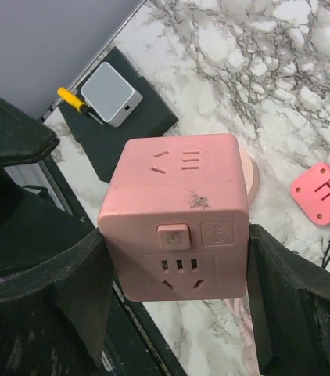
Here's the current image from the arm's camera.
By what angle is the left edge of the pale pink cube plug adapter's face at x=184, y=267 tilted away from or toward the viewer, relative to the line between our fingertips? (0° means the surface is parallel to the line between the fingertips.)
Away by 1 degree.
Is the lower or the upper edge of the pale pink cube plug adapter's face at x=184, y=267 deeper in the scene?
Lower.
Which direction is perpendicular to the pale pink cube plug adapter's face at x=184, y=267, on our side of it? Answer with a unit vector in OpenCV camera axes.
x=-0.10, y=0.56, z=-0.83
